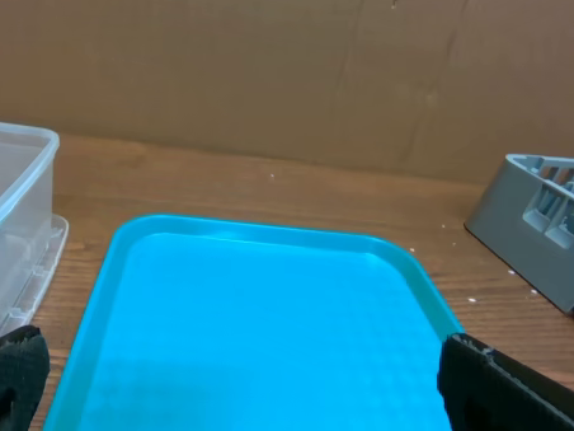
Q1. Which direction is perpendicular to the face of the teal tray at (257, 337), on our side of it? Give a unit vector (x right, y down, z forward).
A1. (0.21, -0.84, -0.50)

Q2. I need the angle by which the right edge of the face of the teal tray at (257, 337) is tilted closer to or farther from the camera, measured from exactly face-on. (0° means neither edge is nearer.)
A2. Farther by 14°.

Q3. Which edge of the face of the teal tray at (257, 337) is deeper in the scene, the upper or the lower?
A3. Upper.

